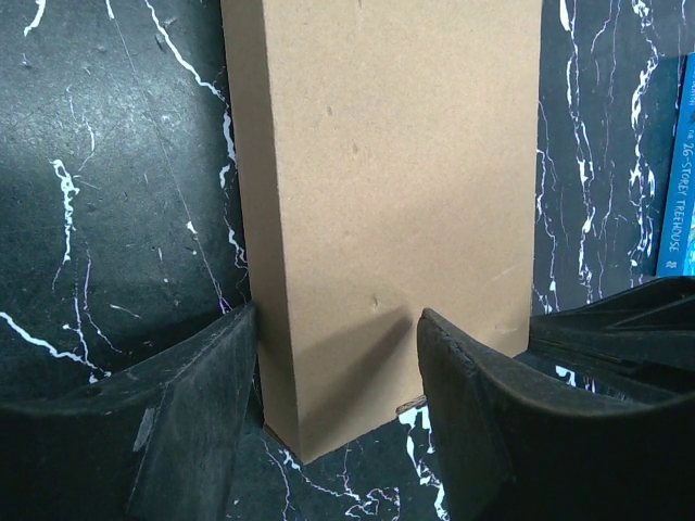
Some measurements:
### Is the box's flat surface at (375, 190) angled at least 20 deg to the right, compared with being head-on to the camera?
yes

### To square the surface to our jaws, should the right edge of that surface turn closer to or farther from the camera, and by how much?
turn it closer to the camera by 36 deg

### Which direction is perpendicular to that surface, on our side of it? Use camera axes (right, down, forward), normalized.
(0.59, 0.14, -0.79)

